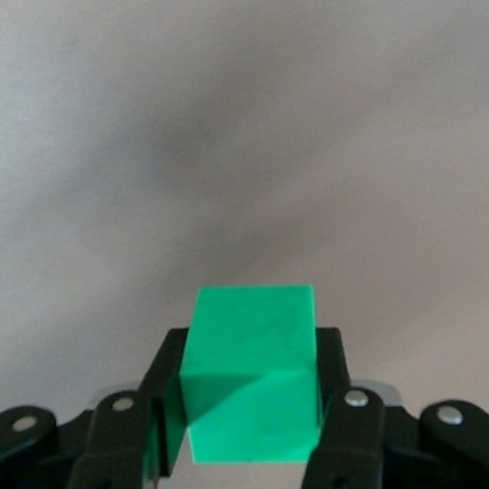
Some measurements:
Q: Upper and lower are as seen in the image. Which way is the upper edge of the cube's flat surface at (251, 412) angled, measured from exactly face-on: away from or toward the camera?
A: Toward.
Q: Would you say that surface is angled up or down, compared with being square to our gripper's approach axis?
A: Down.
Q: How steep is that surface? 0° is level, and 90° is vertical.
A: 4 degrees.
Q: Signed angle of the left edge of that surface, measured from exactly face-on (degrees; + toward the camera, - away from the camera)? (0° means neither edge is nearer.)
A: -8
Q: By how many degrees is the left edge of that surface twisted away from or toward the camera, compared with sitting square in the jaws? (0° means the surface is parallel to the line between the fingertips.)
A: Away by 3 degrees.
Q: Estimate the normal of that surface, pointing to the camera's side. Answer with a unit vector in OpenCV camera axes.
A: (-0.12, 0.51, -0.85)
